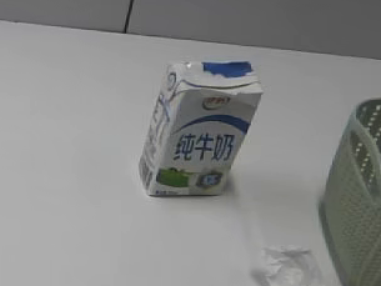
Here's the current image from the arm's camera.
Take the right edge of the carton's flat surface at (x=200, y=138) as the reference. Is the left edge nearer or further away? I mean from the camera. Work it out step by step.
Normal (right, down, forward): (0.28, 0.62, -0.73)
Result: nearer
